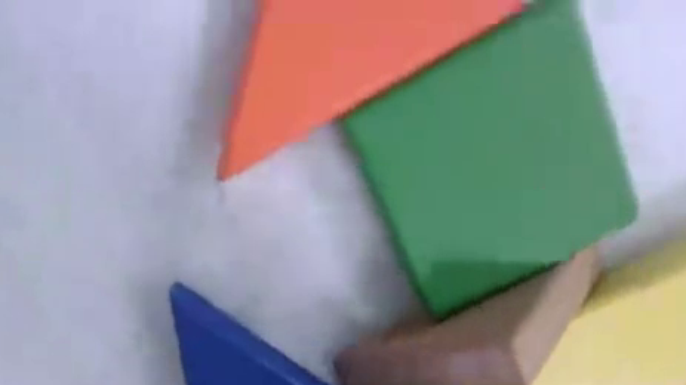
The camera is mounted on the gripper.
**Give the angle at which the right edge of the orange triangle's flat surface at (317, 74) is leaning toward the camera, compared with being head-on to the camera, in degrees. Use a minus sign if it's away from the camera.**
-6

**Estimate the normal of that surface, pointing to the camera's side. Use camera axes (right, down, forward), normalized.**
[0.14, 0.18, -0.97]

